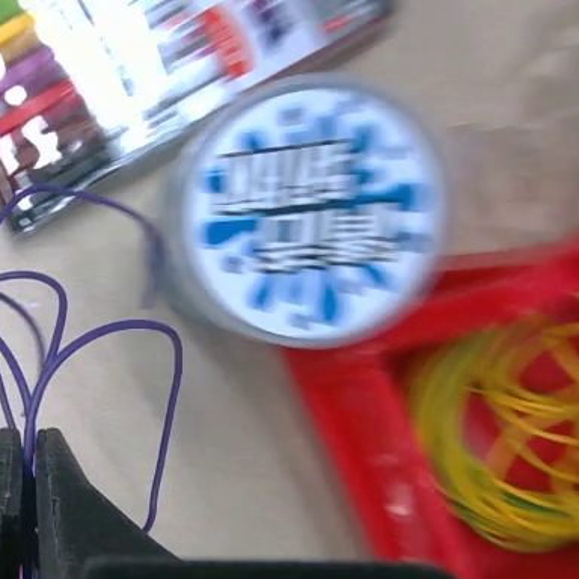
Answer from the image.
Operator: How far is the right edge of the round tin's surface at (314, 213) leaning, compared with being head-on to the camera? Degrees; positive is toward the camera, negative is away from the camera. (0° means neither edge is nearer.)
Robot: -20
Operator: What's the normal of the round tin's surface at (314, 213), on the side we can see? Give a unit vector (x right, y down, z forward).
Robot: [0.32, -0.01, -0.95]
